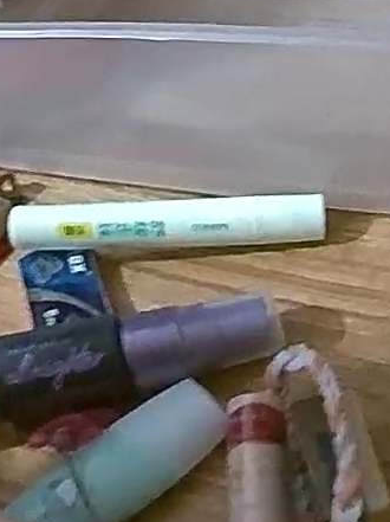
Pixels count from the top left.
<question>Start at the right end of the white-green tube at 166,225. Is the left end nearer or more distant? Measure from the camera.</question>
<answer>More distant.</answer>
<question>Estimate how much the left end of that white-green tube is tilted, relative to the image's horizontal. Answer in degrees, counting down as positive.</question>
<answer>1</answer>
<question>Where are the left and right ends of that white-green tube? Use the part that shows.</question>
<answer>6,228 and 327,220</answer>
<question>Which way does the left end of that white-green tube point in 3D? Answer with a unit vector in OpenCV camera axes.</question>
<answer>(-0.99, 0.03, 0.13)</answer>
